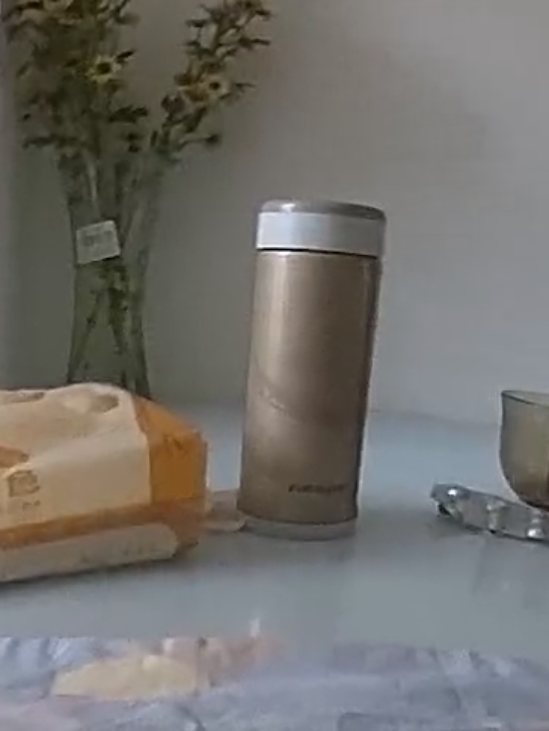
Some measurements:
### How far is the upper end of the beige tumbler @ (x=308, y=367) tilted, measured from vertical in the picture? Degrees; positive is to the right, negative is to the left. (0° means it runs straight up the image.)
6

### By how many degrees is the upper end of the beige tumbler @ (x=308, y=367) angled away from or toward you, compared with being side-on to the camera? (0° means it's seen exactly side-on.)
toward me by 5 degrees

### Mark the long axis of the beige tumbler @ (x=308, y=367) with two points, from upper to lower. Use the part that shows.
(x=326, y=201) and (x=292, y=536)

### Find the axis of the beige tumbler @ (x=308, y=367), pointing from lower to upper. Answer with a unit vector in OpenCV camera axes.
(0.08, -0.99, -0.09)

